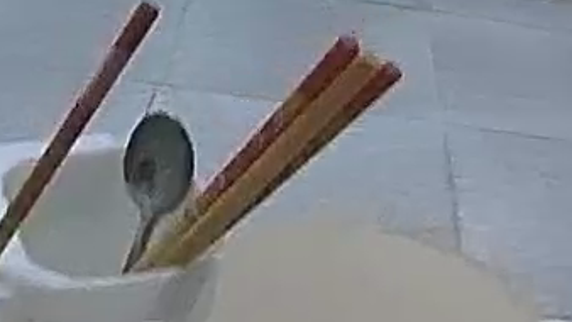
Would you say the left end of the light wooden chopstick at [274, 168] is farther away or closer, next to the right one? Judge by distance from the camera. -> farther away
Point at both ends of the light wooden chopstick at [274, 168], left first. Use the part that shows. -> [158, 276] and [389, 59]
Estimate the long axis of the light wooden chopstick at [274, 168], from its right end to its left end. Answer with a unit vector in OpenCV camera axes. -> (-0.60, 0.56, 0.58)
